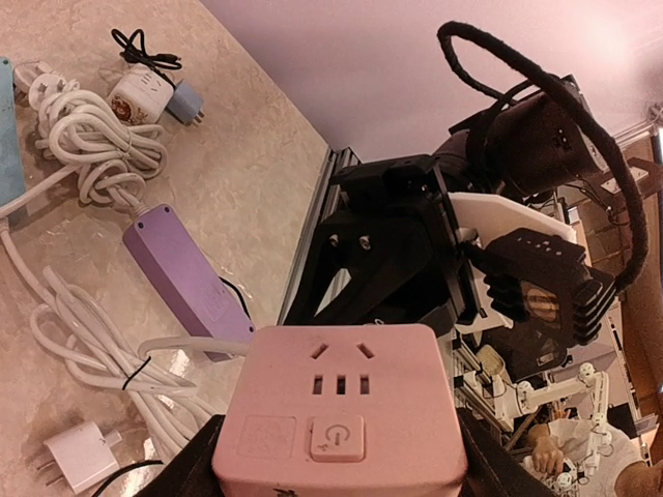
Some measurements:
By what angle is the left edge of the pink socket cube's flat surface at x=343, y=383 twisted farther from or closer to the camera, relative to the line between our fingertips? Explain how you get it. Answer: Normal (right, down, forward): [-0.03, -0.89, -0.45]
Line between the fingertips: [1.00, -0.02, -0.01]
Result: 0°
